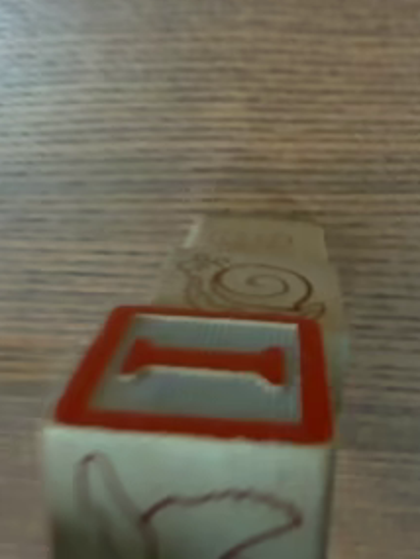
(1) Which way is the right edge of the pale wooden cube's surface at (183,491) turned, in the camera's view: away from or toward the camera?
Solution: Toward
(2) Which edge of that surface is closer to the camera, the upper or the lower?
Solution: Upper
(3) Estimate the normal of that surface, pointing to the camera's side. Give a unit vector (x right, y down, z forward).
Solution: x=-0.10, y=0.31, z=-0.94
